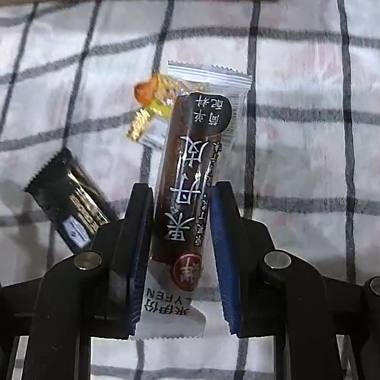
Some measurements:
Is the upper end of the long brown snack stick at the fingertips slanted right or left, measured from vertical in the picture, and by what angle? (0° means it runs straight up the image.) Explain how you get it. Ends: upper (208, 64); lower (161, 343)
Result: 10 degrees right
